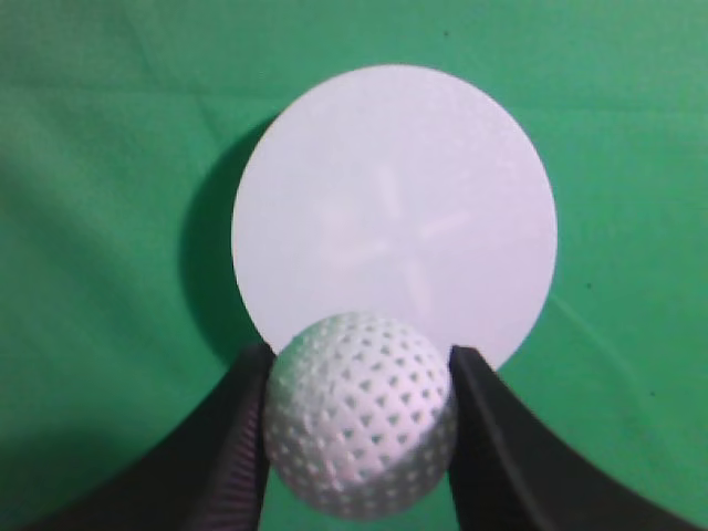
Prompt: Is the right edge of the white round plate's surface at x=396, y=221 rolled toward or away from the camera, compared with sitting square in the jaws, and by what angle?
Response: Away from the camera by 6 deg

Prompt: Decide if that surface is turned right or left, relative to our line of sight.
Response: Right

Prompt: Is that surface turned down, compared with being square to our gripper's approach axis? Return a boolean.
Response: False

